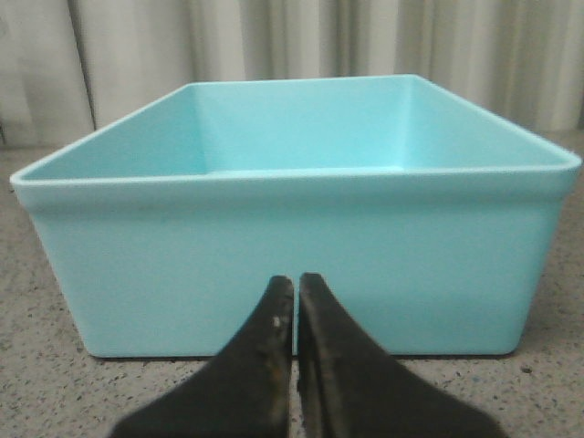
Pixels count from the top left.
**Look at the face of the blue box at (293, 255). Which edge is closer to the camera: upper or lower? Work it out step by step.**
Normal (right, down, forward): [-0.04, 0.50, -0.86]
Result: The upper edge

